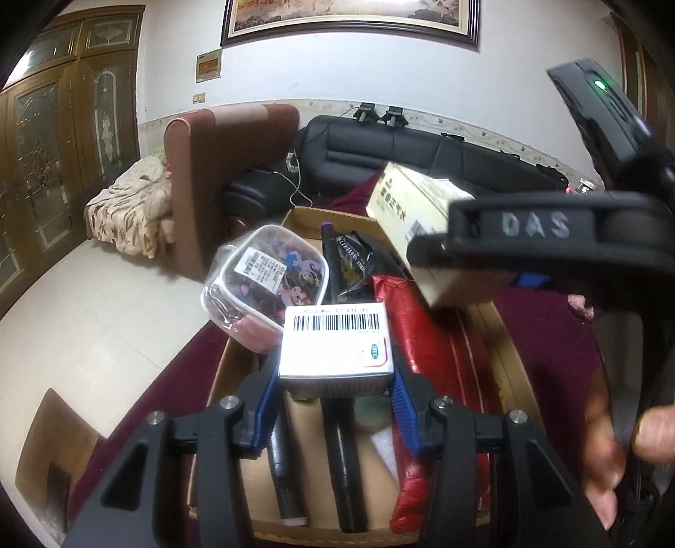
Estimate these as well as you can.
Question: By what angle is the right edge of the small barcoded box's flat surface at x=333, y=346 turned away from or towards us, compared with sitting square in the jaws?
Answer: 2° towards us

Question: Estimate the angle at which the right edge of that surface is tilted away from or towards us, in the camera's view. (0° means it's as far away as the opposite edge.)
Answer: 2° towards us

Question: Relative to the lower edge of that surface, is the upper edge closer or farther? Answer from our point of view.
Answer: farther

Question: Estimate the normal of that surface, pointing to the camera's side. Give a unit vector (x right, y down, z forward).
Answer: x=-0.02, y=-0.65, z=-0.76

